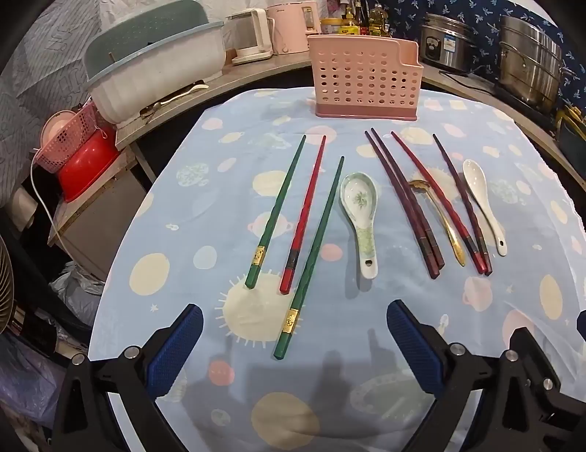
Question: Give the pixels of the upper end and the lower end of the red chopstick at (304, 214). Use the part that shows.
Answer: (325, 135) and (283, 294)

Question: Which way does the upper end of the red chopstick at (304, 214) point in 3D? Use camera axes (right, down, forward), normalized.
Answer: (0.23, -0.78, 0.59)

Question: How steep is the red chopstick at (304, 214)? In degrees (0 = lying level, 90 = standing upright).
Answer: 1 deg

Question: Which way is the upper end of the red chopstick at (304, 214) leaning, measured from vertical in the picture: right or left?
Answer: Right

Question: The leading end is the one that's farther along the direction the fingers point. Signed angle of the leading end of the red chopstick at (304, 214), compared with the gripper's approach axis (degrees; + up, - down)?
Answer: 41

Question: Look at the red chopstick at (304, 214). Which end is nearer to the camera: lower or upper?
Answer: The lower end

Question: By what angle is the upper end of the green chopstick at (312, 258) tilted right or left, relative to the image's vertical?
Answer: Right by 18 deg

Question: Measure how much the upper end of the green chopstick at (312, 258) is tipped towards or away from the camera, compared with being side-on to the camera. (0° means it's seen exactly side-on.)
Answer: Away from the camera by 37 deg

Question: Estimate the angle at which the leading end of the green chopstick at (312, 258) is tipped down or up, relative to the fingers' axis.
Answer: Up by 41 deg

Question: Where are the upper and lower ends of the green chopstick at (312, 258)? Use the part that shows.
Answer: (343, 156) and (277, 359)

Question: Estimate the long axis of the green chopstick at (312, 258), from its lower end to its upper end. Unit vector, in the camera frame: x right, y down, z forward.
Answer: (0.31, -0.76, 0.57)

